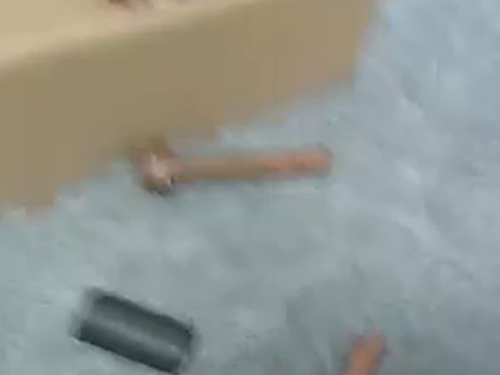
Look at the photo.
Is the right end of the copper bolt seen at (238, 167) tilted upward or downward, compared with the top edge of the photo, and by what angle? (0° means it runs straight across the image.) 3° up.
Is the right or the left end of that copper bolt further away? Right.
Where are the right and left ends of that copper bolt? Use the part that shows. (332, 163) and (136, 172)
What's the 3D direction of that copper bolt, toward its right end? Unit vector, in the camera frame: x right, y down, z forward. [0.95, -0.08, 0.31]
